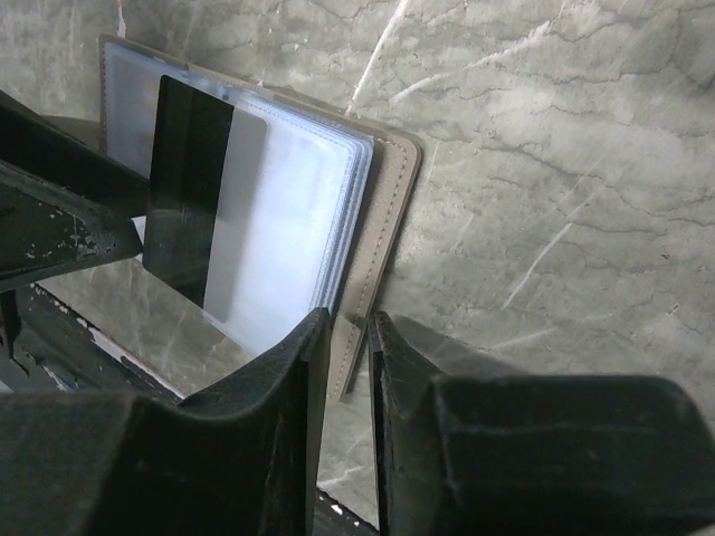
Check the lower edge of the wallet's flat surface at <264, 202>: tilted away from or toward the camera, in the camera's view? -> away from the camera
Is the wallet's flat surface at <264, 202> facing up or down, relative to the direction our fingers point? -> up
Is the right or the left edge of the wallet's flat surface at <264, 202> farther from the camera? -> the left edge
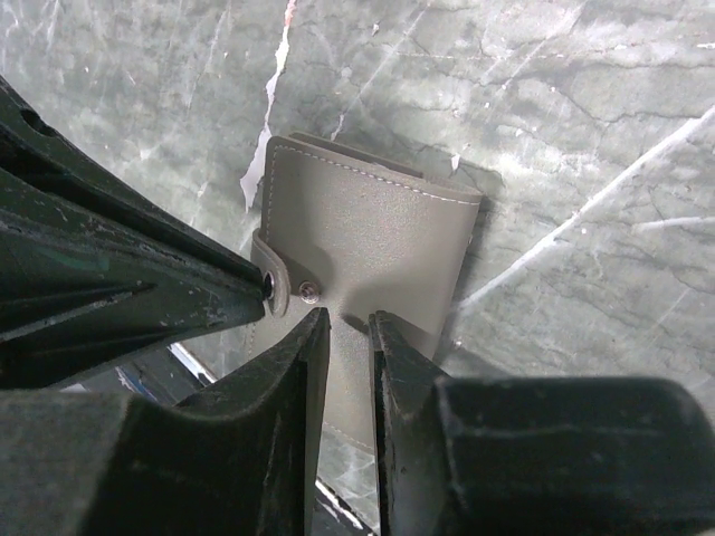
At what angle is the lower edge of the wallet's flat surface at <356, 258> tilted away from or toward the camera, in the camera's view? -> away from the camera by 20 deg
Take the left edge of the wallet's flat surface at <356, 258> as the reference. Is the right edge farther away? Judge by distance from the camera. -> no
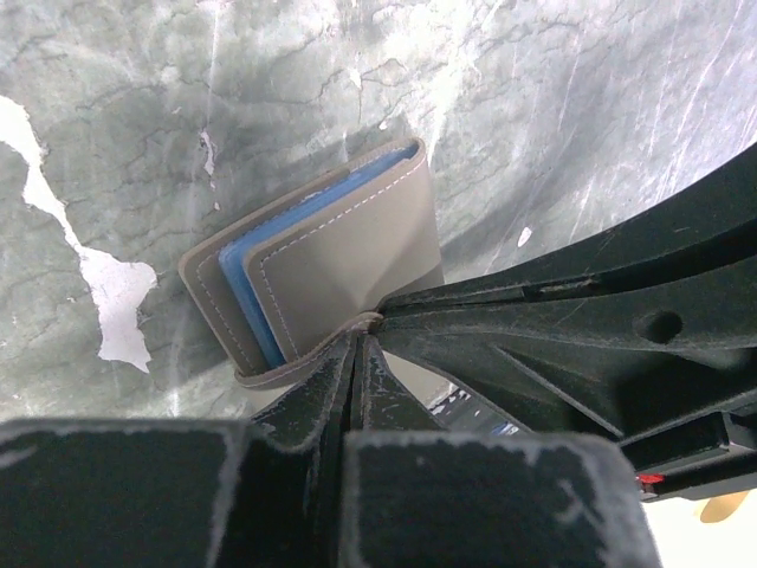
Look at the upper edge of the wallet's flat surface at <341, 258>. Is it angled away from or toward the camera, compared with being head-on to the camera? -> toward the camera
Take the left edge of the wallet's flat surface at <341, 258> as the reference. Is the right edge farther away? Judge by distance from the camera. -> yes
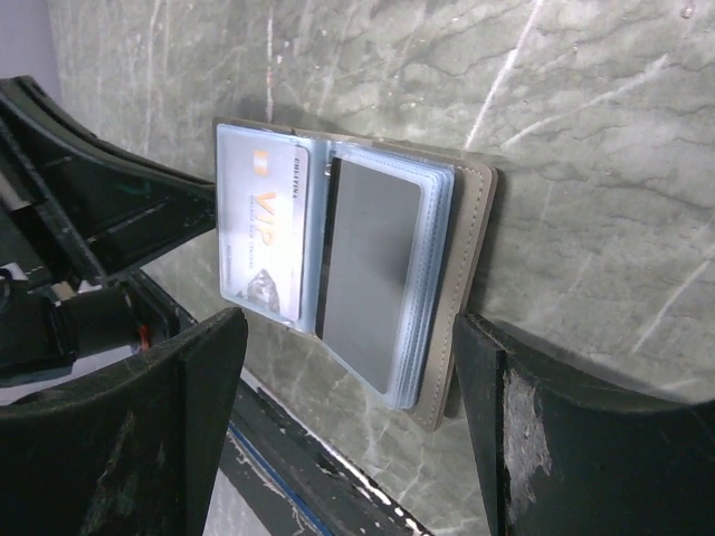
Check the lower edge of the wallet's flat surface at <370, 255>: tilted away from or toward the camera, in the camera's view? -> away from the camera
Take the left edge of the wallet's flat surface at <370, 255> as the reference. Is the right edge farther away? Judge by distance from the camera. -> no
